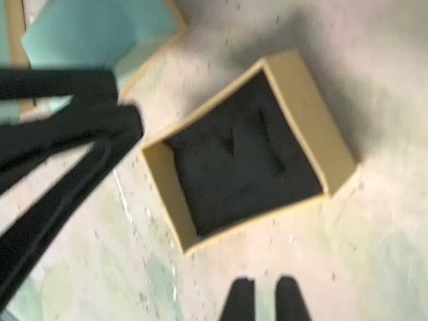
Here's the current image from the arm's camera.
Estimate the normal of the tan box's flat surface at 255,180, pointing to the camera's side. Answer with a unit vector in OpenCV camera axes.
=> [-0.64, 0.32, -0.70]
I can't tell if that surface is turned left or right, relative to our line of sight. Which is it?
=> Left.
